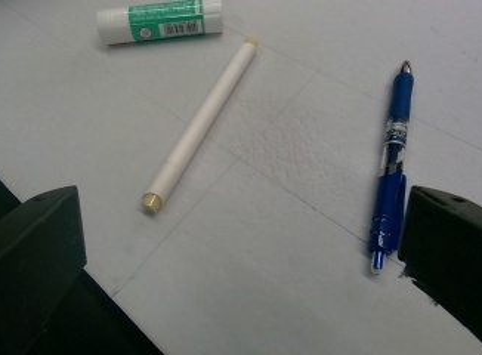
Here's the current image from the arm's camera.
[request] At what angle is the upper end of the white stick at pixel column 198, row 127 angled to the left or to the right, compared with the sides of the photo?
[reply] right by 32°
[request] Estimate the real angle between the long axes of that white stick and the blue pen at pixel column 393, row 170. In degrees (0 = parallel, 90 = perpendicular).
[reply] 9°
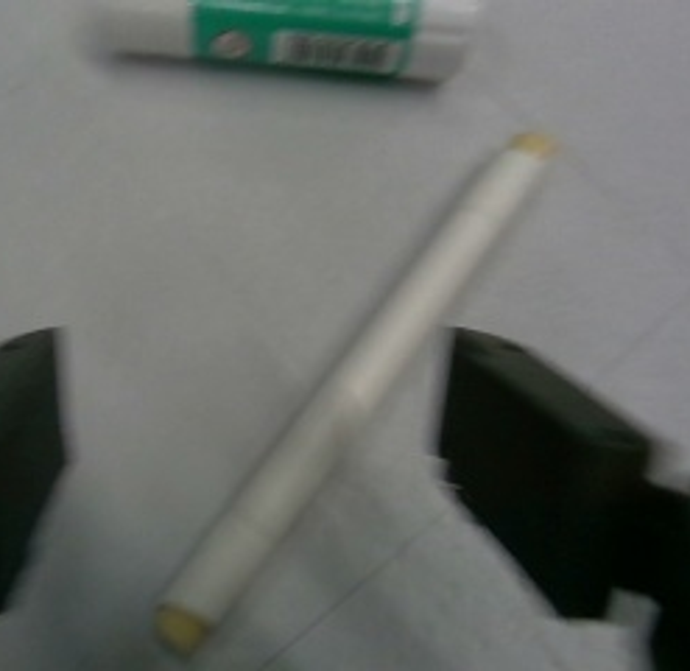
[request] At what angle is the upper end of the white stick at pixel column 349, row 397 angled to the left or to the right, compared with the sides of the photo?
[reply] right by 37°
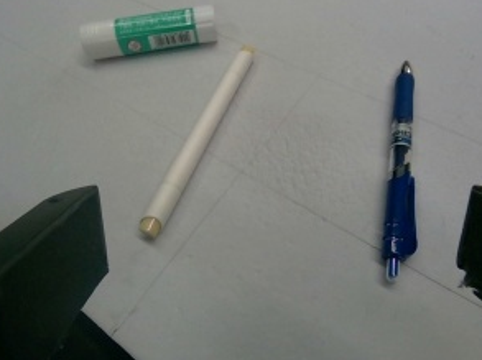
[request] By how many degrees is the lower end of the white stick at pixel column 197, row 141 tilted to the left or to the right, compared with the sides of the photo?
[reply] left by 29°
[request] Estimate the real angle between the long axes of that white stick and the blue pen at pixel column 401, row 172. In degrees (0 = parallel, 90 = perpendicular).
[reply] 8°
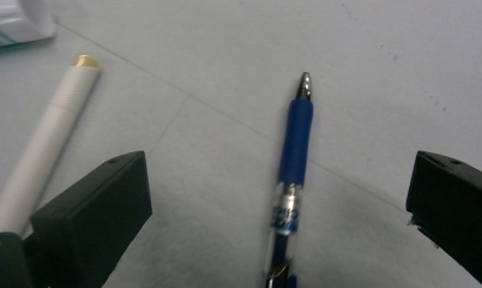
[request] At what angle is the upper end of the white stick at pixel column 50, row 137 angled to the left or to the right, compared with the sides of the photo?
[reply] right by 25°
